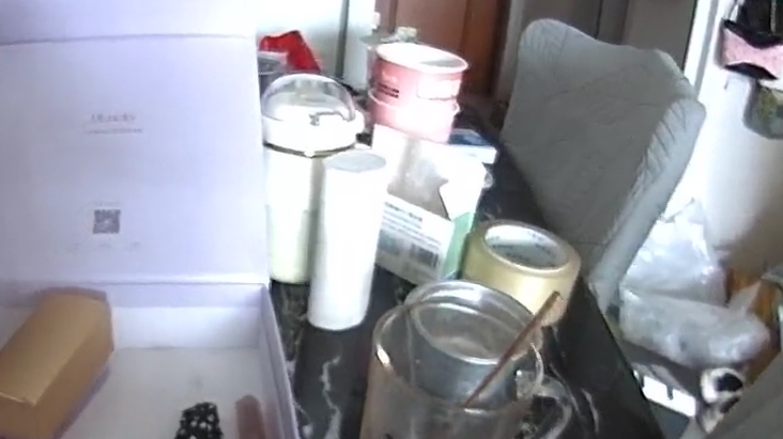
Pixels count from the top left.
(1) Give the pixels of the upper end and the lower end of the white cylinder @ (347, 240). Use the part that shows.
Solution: (357, 148) and (335, 331)
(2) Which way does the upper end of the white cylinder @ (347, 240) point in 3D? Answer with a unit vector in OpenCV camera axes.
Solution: [0.14, -0.89, -0.43]
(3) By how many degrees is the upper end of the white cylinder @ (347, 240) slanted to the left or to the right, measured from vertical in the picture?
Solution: 7 deg to the right
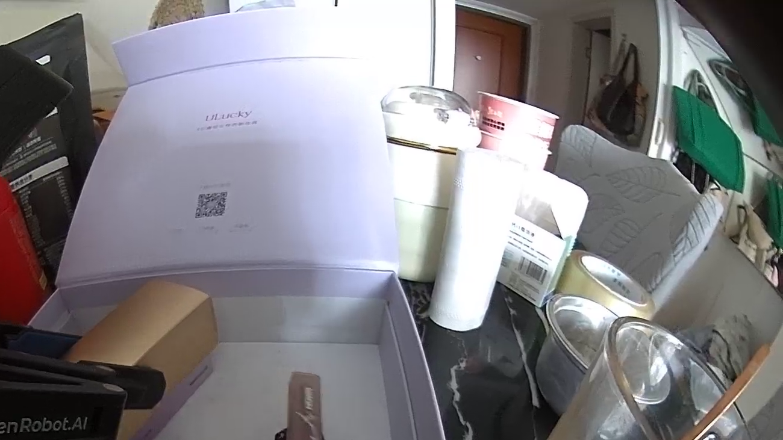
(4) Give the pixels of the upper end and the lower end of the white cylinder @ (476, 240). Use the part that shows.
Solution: (496, 152) and (450, 329)
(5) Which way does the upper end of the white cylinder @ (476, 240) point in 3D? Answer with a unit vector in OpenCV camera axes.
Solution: [0.14, -0.93, -0.34]
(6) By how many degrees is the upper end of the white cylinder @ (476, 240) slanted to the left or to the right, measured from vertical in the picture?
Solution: 15 deg to the right
